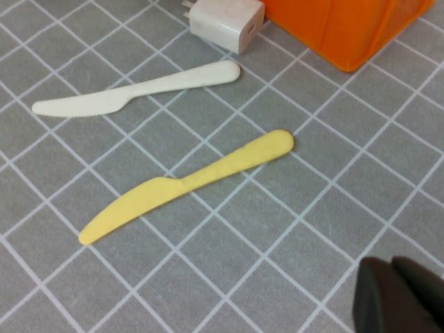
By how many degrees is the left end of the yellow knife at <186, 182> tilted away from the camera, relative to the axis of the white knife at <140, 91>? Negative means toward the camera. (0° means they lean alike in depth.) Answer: -4
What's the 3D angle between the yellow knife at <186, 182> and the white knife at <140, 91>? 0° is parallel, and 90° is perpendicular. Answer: 9 degrees
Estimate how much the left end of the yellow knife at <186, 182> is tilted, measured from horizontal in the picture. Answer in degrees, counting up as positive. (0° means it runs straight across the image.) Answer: -23
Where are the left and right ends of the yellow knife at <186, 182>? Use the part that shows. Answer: <74, 230> and <292, 137>
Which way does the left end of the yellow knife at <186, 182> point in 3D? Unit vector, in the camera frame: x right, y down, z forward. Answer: x=-0.90, y=0.39, z=-0.18
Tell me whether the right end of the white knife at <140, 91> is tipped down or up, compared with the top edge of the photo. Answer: up
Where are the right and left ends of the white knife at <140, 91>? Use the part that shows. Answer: <239, 66> and <34, 117>
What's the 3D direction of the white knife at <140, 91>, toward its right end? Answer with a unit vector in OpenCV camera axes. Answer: x=0.96, y=-0.27, z=0.11
